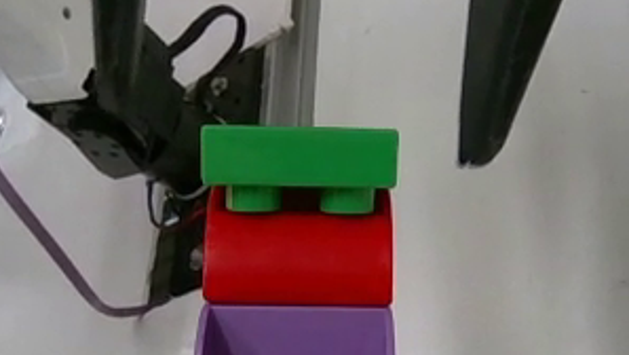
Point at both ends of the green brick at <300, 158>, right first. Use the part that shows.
<396, 161> and <203, 156>
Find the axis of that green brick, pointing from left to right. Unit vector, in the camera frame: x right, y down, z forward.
[1.00, 0.03, -0.01]
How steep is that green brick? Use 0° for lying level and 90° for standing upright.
42°
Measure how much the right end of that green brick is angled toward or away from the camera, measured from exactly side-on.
1° toward the camera
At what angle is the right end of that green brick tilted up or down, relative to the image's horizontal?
2° down
